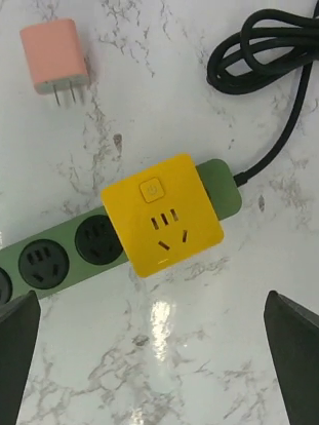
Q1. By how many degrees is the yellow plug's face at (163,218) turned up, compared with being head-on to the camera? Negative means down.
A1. 1

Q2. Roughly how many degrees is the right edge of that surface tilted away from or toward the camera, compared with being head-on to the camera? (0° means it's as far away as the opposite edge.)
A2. away by 6 degrees

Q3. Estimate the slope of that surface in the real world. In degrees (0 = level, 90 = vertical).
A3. 2 degrees

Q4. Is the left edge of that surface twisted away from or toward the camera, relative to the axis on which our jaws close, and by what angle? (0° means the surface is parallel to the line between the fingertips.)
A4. toward by 5 degrees

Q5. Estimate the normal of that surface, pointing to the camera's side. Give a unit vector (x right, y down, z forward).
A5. (0.10, -0.02, -0.99)

